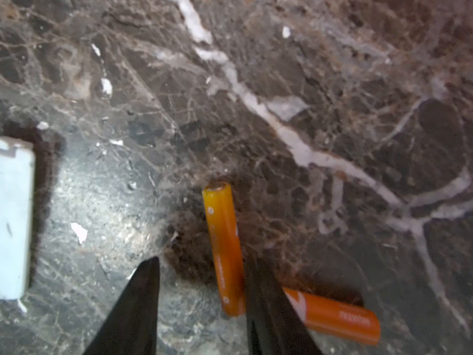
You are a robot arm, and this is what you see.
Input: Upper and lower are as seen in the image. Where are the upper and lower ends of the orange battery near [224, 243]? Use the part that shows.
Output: [216, 182] and [234, 316]
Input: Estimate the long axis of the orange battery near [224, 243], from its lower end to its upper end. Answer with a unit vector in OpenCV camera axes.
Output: (-0.12, -0.95, -0.30)
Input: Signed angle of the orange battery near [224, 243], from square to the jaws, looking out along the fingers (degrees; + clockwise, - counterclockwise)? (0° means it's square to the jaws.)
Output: -9
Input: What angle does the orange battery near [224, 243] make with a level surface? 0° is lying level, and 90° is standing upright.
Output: 0°.
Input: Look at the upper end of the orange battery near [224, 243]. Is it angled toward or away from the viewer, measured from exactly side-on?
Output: Toward.
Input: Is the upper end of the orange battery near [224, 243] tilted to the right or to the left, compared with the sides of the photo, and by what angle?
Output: Left by 8°.
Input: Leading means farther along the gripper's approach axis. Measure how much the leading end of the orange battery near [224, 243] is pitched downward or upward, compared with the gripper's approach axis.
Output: Up by 68°.
